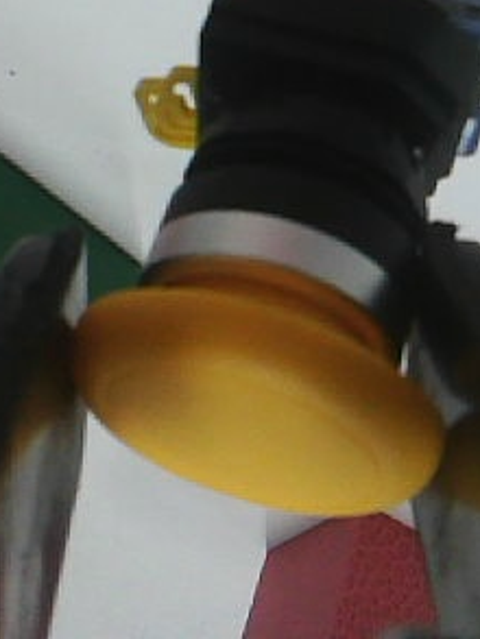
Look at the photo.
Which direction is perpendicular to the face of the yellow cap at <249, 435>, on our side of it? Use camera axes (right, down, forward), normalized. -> x=-0.30, y=0.79, z=-0.53
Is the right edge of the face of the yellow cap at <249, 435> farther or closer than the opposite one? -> Closer.
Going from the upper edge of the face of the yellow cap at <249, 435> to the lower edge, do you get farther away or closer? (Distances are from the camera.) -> Farther away.
